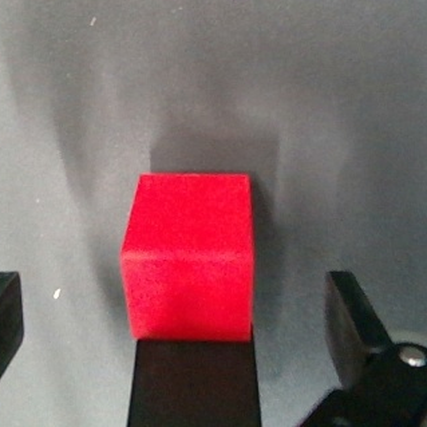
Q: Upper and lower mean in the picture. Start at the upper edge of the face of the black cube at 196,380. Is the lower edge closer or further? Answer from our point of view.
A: Closer
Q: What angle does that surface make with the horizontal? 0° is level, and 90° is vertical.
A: 81°
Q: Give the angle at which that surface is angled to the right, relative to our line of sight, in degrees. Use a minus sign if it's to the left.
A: 1
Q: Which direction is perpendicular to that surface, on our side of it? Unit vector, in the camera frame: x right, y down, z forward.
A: [0.04, -0.76, -0.65]
